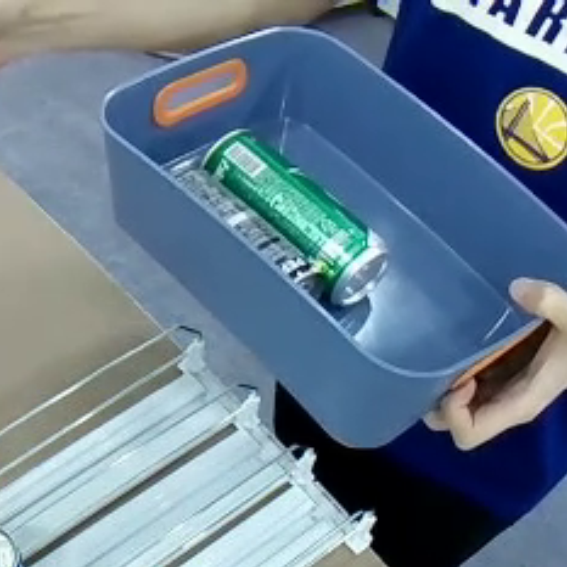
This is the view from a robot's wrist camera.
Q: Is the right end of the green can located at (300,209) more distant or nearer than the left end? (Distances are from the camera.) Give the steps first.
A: Ends: right (381,281); left (218,141)
Axis, left to right (right, down, forward): [0.68, 0.64, -0.35]
Result: Nearer
